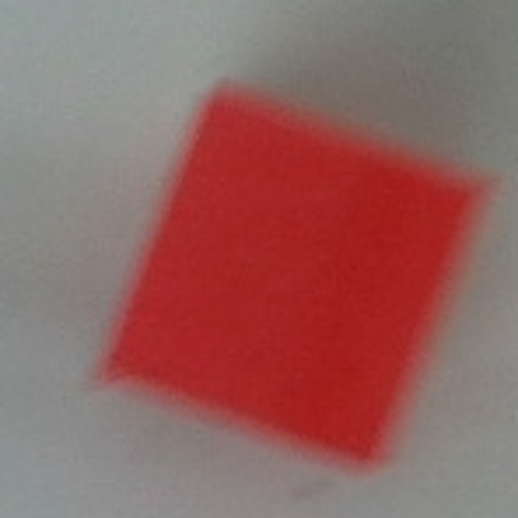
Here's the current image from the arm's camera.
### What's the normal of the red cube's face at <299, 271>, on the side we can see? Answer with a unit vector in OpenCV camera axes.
(0.11, 0.13, -0.99)

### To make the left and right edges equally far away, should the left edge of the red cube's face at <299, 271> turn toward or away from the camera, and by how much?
turn it away from the camera by 8°

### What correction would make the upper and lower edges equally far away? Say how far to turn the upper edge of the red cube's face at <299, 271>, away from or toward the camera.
turn it away from the camera by 8°

